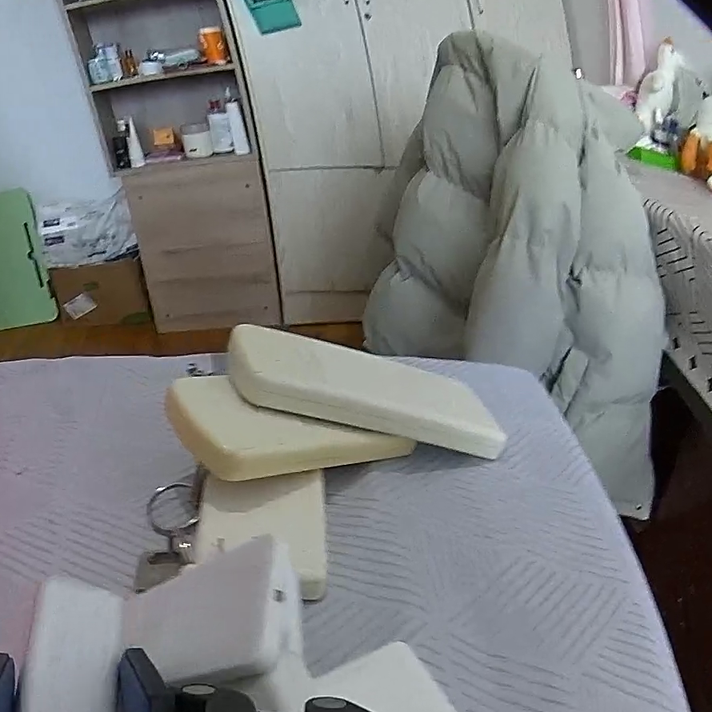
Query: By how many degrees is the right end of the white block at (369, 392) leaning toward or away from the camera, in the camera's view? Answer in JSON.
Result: {"direction": "away", "degrees": 27}
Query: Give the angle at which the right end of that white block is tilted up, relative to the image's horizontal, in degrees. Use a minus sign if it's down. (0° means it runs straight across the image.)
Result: -15
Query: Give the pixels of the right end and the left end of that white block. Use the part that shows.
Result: (507, 435) and (226, 358)
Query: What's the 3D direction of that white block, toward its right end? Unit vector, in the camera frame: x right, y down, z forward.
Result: (0.89, 0.22, 0.40)
